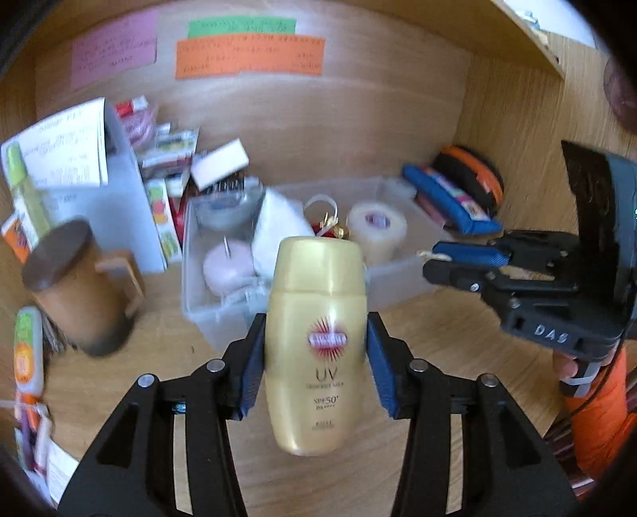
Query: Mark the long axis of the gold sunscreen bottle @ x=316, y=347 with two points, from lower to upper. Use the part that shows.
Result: x=313, y=455 and x=320, y=237
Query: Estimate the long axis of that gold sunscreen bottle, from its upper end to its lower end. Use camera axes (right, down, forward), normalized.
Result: (-0.03, 0.96, -0.27)
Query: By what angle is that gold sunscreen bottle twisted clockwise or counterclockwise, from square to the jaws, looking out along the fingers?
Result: 2° clockwise
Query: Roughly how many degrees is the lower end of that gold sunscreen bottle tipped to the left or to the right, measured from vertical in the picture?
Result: 2° to the left
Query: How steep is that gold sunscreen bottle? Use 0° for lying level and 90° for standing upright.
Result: 32°
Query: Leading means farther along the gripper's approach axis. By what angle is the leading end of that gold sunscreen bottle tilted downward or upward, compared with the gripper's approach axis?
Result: 59° upward
